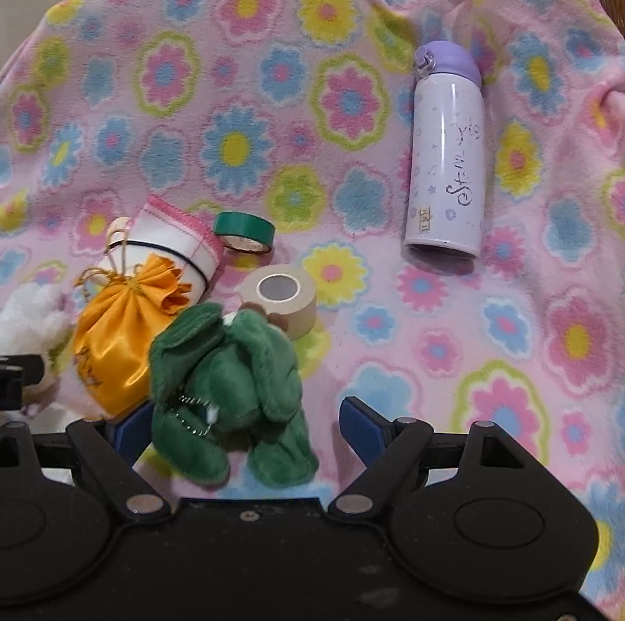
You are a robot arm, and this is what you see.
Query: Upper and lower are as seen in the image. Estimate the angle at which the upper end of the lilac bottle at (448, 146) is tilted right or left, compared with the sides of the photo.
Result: 1 deg right
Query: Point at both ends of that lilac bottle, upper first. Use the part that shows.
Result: (443, 41) and (441, 253)
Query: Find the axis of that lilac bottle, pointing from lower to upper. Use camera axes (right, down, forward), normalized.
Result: (0.17, -0.98, -0.07)
